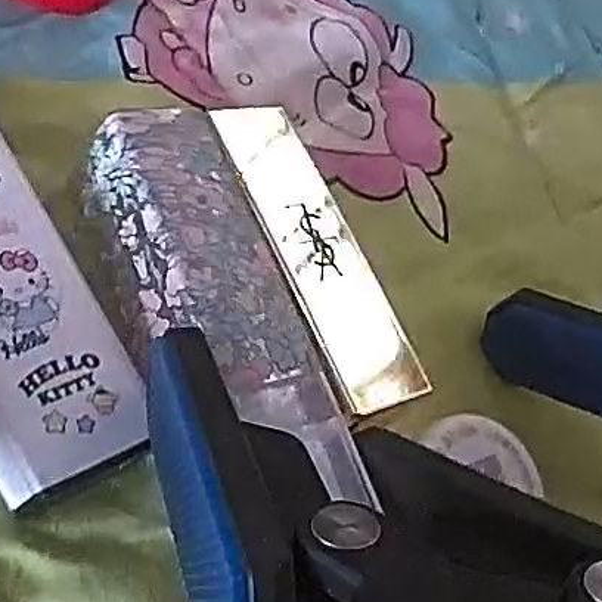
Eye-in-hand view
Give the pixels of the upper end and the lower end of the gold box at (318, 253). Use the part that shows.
(239, 96) and (391, 413)
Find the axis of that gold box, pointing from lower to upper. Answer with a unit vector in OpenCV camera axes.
[-0.41, -0.87, 0.27]
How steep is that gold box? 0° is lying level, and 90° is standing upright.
0 deg
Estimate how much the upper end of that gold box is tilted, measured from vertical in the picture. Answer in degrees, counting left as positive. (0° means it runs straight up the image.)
26
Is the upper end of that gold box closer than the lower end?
Nope
